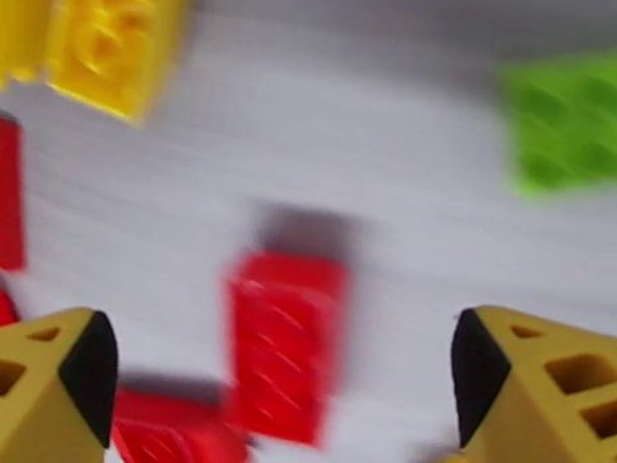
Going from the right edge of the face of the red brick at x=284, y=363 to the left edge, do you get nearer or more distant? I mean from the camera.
More distant
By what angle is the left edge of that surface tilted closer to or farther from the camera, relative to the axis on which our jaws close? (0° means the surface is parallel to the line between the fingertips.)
12° farther from the camera
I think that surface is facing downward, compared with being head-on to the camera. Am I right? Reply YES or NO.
YES
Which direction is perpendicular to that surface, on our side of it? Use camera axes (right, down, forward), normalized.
[-0.19, 0.42, -0.89]
